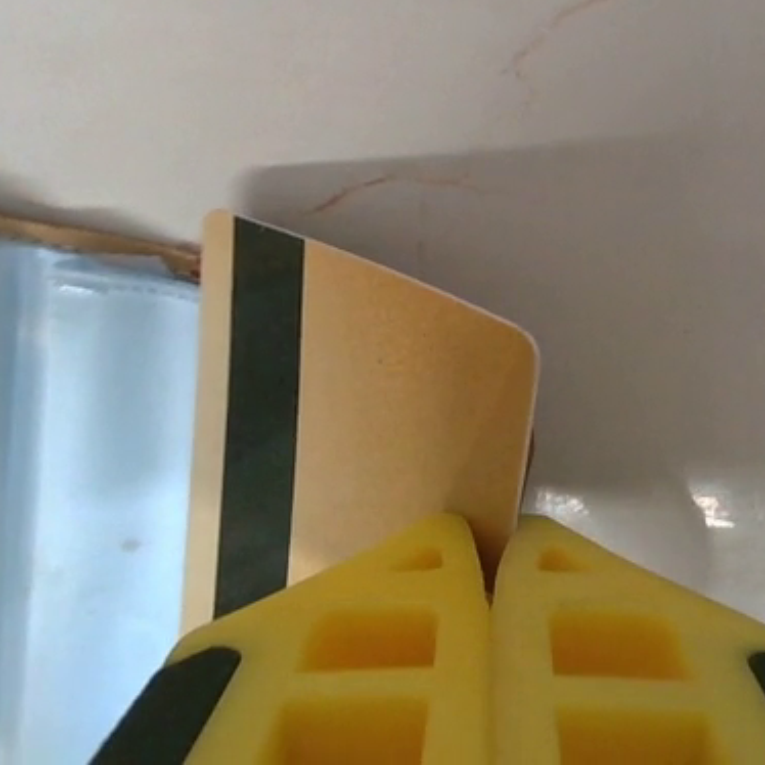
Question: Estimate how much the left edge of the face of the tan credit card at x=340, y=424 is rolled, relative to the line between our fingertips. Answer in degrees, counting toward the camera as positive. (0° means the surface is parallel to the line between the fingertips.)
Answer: -23

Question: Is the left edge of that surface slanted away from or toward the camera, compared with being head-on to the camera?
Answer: away from the camera

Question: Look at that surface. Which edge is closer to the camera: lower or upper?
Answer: the upper edge

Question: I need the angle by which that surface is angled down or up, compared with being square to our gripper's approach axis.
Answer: up by 22 degrees

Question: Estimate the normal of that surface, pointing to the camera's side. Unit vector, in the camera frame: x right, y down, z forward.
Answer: (-0.50, 0.20, -0.84)

